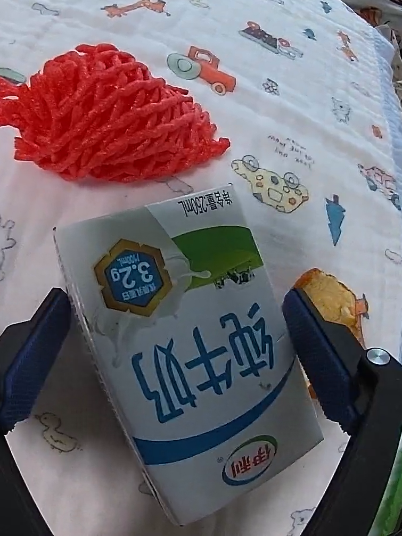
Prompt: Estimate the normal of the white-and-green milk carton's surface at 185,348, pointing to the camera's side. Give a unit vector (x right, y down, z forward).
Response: [0.37, -0.17, -0.91]

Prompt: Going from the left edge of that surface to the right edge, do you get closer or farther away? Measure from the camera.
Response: Farther away.

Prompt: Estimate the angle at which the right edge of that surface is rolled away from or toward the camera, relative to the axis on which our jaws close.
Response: 16 deg away.

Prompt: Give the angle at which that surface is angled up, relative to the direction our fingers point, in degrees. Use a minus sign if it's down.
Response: 36

